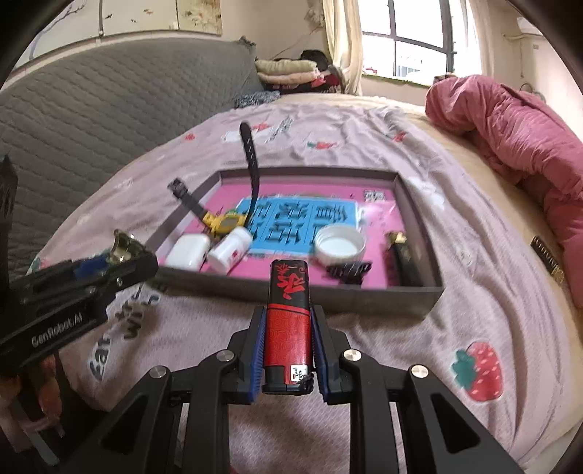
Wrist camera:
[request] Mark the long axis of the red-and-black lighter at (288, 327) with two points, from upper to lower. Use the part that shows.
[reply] (288, 259) and (288, 394)
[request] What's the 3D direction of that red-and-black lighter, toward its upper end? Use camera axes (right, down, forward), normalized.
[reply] (-0.01, -0.70, 0.71)
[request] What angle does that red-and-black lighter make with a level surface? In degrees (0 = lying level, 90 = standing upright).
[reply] 2°
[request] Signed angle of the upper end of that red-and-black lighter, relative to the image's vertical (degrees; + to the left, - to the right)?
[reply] 0
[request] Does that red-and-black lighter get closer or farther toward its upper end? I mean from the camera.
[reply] Farther
